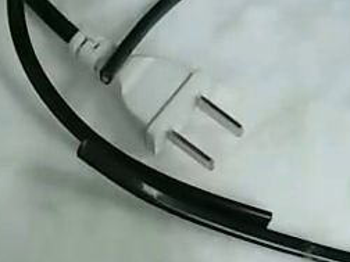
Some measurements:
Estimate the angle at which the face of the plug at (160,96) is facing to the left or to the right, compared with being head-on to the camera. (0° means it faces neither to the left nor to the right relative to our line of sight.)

14° to the right.

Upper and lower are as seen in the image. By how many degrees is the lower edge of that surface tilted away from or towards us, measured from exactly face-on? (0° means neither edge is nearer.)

25° towards us.

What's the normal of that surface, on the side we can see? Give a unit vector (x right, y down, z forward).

x=0.24, y=-0.37, z=-0.90

